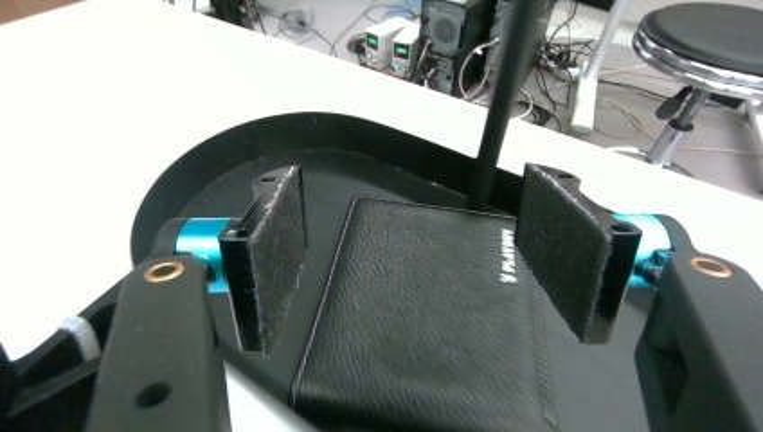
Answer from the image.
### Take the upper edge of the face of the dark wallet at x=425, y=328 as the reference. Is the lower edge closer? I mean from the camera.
Yes

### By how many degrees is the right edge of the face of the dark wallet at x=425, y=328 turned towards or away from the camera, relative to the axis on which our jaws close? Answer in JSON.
{"direction": "away", "degrees": 1}

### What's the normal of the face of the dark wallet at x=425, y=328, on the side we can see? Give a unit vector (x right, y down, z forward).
x=0.02, y=-0.68, z=-0.74

